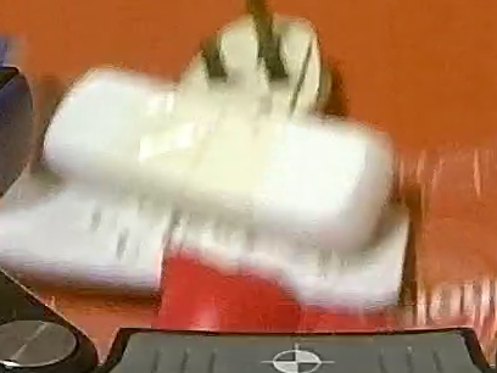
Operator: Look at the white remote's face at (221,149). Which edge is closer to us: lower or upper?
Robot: lower
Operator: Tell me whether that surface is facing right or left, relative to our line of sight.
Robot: left
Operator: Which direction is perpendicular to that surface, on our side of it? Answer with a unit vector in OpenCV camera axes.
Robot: [-0.25, -0.53, -0.81]
